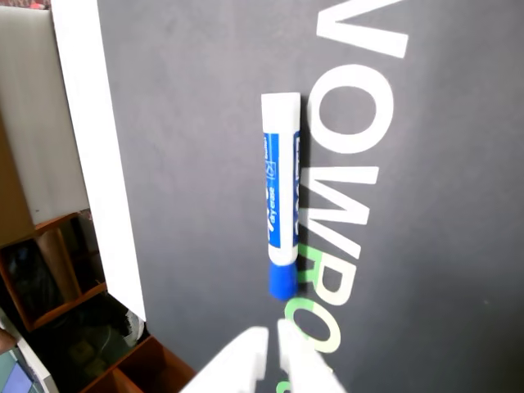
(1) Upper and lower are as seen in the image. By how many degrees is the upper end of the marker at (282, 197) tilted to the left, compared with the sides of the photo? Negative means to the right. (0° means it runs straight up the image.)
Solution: 1
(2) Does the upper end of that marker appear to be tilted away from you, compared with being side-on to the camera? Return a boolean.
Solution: False
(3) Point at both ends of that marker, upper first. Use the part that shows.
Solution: (280, 93) and (283, 300)
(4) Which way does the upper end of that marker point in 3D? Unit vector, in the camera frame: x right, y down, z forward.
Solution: x=-0.04, y=-0.94, z=-0.35
